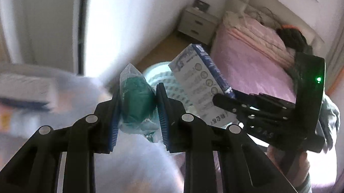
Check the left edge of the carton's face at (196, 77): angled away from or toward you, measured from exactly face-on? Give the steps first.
Normal (right, down, forward): (-0.55, 0.22, -0.81)
Result: Away.
